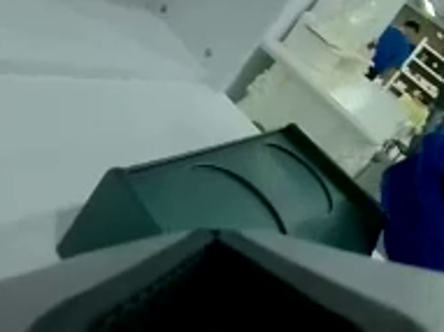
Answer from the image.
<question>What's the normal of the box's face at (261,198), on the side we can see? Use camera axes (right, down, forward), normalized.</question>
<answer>x=0.57, y=-0.63, z=-0.52</answer>
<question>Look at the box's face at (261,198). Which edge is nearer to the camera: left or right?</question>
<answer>Left.</answer>
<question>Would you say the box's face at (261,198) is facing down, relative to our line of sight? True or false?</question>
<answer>False.</answer>
